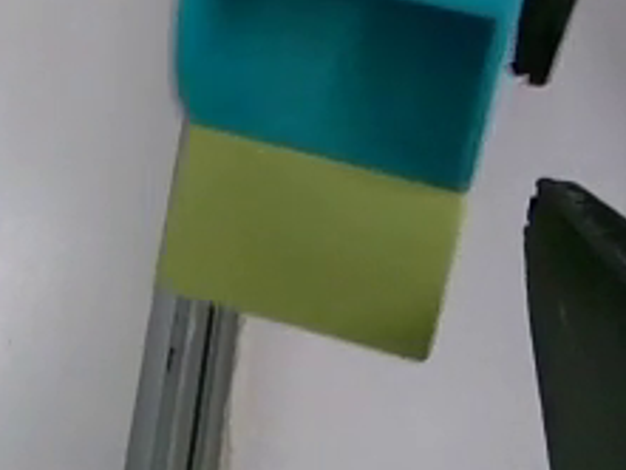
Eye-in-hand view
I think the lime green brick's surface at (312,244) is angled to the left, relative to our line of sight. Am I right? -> Yes.
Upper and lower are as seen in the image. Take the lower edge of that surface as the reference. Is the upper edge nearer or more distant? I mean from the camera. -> Nearer.
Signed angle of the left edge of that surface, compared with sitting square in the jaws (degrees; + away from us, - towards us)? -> 11
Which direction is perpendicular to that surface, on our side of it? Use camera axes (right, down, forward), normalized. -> (-0.16, 0.19, -0.97)
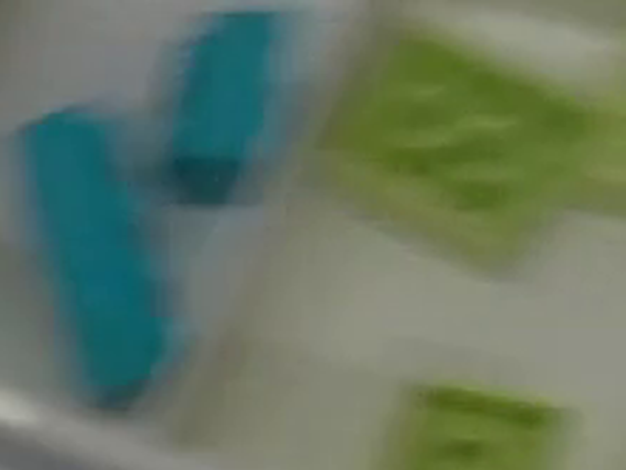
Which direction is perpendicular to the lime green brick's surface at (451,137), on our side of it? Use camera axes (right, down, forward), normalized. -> (0.13, -0.29, -0.95)
